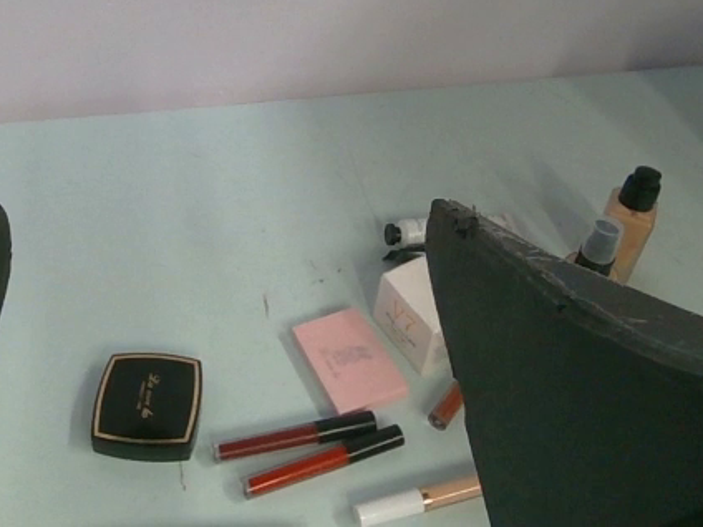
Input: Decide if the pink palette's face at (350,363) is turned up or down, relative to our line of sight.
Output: up
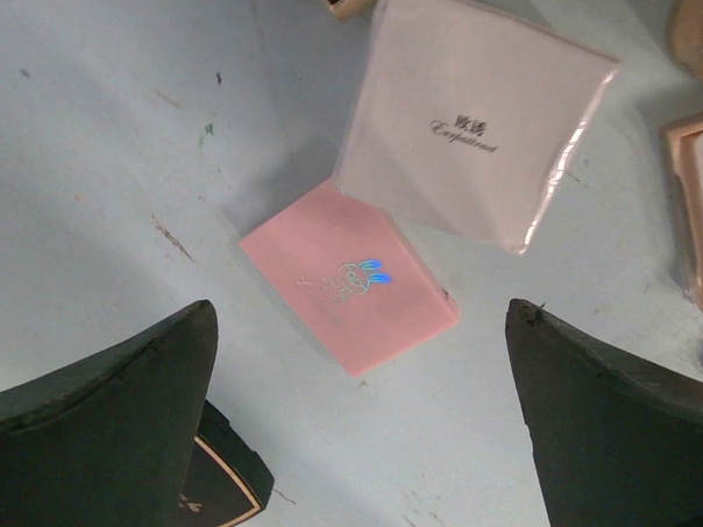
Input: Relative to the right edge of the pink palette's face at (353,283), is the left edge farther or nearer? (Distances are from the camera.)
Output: farther
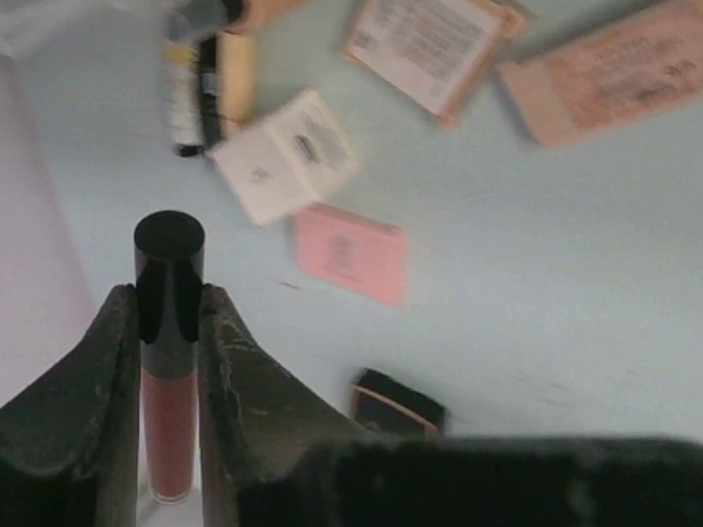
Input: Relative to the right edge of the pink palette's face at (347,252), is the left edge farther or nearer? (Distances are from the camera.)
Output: farther
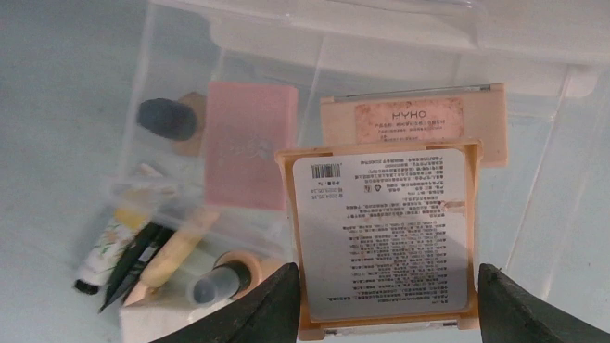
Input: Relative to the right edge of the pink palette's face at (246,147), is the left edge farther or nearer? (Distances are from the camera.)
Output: farther
